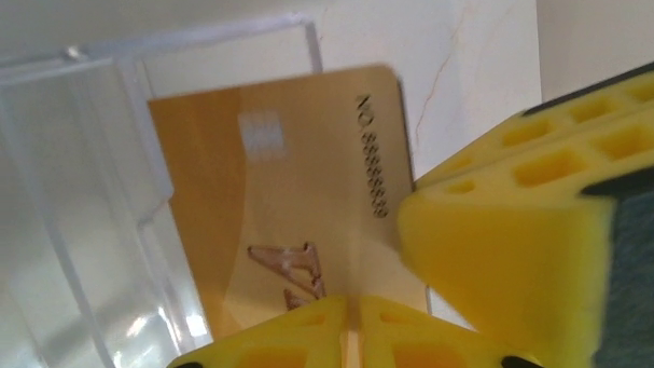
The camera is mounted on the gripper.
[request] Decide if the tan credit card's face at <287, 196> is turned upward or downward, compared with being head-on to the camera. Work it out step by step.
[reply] Normal (right, down, forward): (-0.26, 0.36, -0.90)
Result: down
